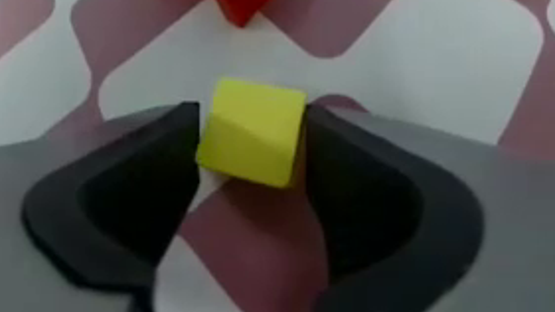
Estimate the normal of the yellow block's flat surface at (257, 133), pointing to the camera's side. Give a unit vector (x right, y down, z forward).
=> (-0.08, -0.03, -1.00)
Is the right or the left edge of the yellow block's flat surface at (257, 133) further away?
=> the left edge
